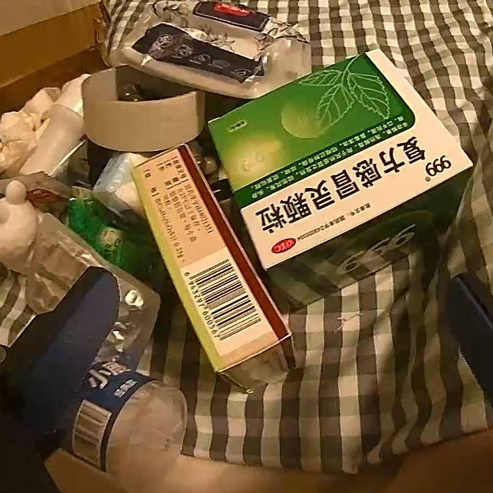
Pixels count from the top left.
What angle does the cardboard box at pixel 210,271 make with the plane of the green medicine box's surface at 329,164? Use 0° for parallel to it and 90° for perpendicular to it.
5 deg.
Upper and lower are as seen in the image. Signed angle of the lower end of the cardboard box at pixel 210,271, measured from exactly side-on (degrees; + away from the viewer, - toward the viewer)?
-31
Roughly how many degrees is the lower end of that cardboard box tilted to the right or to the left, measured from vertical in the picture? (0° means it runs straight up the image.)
27 deg right.
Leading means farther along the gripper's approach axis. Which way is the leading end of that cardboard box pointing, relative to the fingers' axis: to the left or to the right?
Left.
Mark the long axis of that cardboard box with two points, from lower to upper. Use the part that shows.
271,382 and 156,155
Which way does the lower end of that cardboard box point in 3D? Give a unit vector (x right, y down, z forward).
x=0.44, y=0.76, z=-0.47
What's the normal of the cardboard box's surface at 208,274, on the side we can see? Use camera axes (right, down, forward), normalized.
x=-0.19, y=-0.43, z=-0.88
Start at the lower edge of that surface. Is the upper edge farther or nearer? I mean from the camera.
Farther.
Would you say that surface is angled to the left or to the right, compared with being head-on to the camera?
Left.
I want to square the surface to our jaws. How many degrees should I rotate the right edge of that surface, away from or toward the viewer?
Turn it 7 deg away from the viewer.
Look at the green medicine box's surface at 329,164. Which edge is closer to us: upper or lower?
Lower.
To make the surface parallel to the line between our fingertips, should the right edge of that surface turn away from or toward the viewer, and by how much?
Turn it 11 deg away from the viewer.
